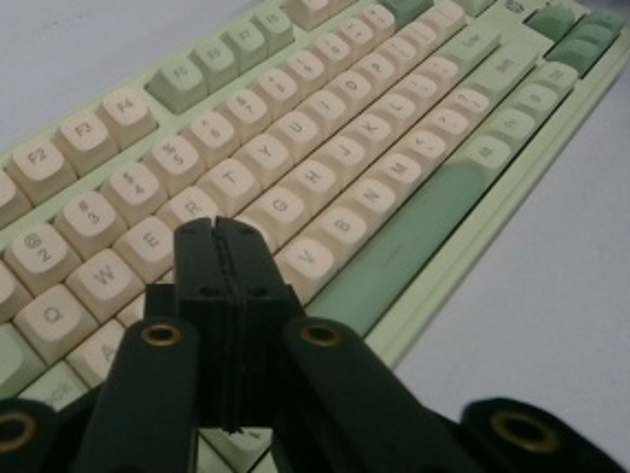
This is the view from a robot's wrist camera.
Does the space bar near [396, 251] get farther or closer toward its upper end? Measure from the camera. Farther.
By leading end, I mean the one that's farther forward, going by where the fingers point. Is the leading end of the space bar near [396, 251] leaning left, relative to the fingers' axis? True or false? False.
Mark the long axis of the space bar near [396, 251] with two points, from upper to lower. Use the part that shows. [475, 165] and [325, 328]
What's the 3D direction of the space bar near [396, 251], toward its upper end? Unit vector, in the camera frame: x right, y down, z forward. (0.57, -0.56, 0.60)
